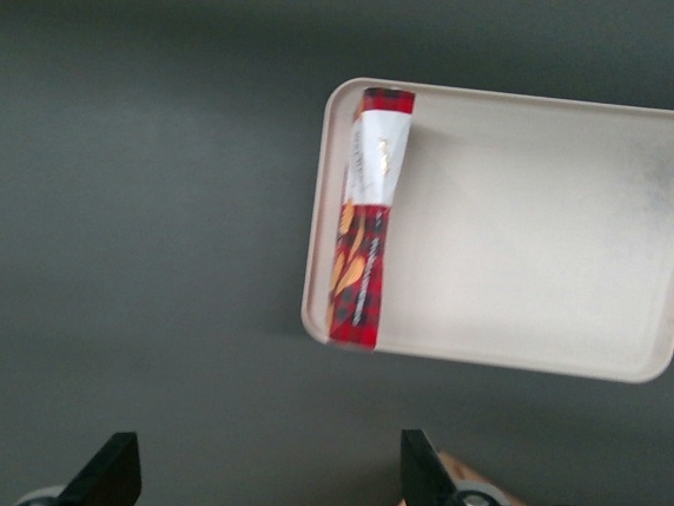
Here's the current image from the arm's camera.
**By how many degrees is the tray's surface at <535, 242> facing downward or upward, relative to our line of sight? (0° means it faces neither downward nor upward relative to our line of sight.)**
downward by 4°

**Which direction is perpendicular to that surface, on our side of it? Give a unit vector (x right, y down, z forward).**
x=0.01, y=0.07, z=-1.00

